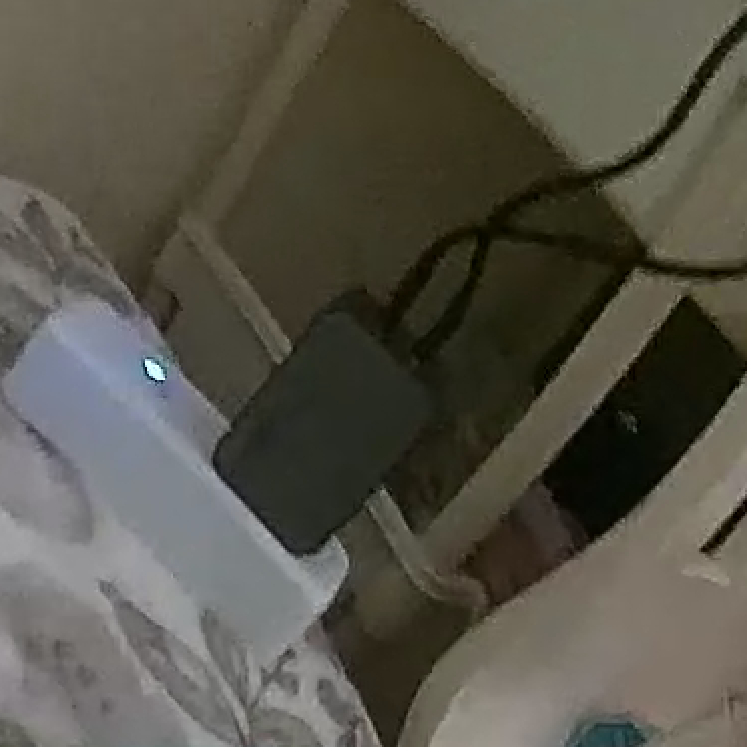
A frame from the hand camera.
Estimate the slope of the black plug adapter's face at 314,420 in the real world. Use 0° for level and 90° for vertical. 88°
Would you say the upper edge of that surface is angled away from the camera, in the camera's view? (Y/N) N
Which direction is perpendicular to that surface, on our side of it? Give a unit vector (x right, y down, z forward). x=-0.14, y=0.23, z=-0.96
